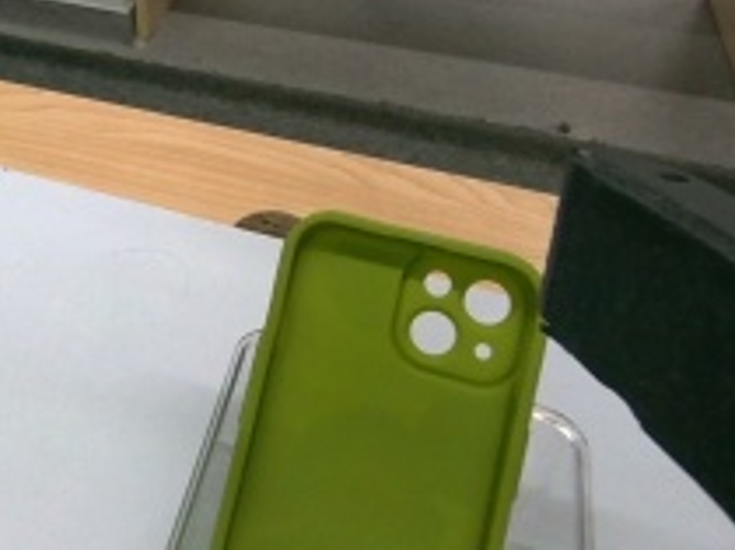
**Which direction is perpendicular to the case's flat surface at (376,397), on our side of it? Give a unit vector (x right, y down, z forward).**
[0.07, -0.02, -1.00]

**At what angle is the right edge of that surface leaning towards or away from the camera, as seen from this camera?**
4° away

